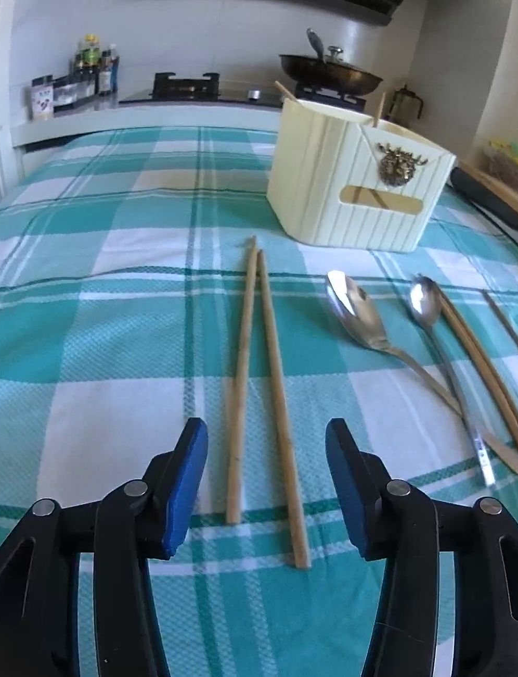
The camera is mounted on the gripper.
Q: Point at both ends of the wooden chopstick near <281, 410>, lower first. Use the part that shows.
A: <302, 569> and <259, 250>
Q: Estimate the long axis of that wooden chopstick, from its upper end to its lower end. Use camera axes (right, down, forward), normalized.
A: [0.08, 0.75, -0.66]
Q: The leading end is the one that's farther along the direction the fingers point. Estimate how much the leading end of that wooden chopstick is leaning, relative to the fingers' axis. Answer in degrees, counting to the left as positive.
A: 6
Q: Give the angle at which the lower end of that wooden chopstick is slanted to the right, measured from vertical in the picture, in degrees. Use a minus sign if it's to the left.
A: 8
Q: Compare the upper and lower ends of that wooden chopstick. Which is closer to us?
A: The lower end
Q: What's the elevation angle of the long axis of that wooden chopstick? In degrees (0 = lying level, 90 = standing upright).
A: 0 degrees
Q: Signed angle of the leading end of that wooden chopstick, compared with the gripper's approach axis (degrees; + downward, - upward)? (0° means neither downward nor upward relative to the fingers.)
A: -34
